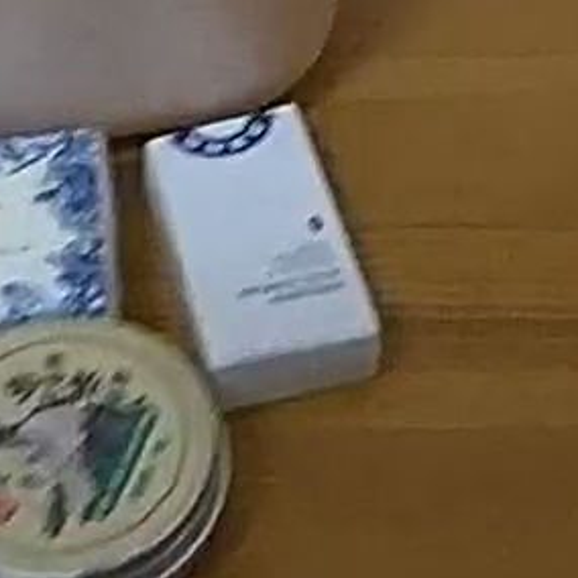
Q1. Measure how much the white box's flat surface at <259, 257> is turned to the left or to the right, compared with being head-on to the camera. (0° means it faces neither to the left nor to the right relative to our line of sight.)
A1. To the left by 5 degrees

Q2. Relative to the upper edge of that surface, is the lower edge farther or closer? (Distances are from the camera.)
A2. Closer

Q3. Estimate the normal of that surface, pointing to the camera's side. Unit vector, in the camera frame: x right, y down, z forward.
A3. [-0.05, -0.63, -0.78]

